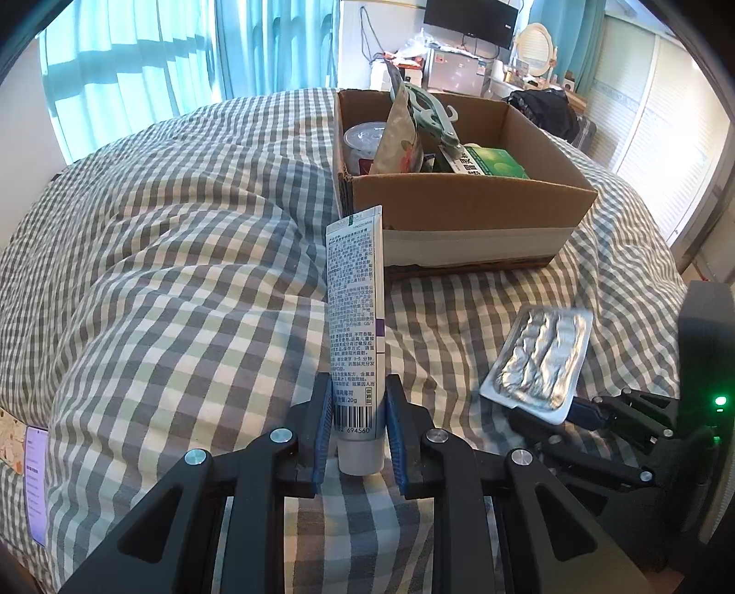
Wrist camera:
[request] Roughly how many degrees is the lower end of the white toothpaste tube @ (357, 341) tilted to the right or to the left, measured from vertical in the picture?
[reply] 1 deg right
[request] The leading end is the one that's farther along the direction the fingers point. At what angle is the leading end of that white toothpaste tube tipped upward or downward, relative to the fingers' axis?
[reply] 64 deg up
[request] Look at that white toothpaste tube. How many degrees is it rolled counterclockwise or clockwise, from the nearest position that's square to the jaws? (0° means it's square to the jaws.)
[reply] 1 deg CCW
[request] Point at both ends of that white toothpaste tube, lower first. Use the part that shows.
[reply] (358, 476) and (355, 205)
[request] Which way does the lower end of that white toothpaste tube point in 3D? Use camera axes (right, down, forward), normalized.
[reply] [0.02, 0.97, -0.23]
